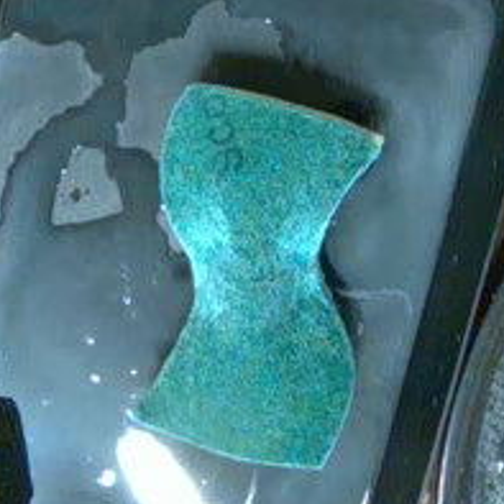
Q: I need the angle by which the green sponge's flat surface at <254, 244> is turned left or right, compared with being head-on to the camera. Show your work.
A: Normal (right, down, forward): [-0.01, 0.23, -0.97]
Result: 0 degrees
